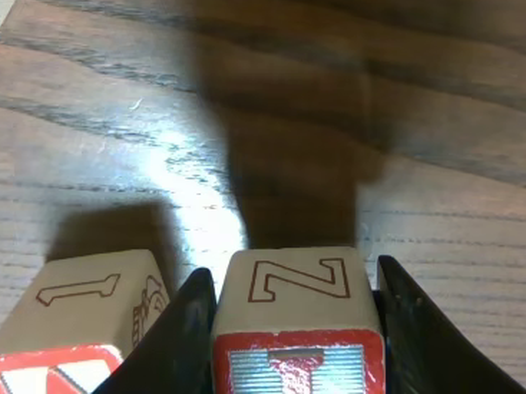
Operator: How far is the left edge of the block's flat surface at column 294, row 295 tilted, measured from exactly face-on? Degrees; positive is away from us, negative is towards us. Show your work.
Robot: Normal (right, down, forward): x=-0.05, y=-0.89, z=-0.46
Result: 2
